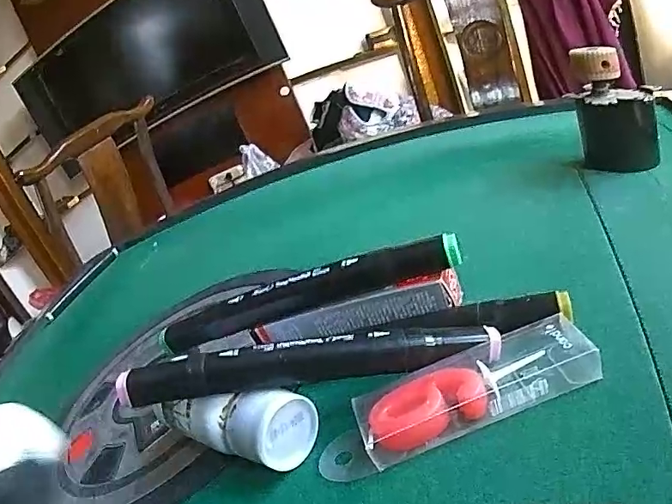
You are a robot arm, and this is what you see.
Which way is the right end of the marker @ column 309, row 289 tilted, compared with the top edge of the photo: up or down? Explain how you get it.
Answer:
Ends: right column 460, row 250; left column 163, row 341
Result: up
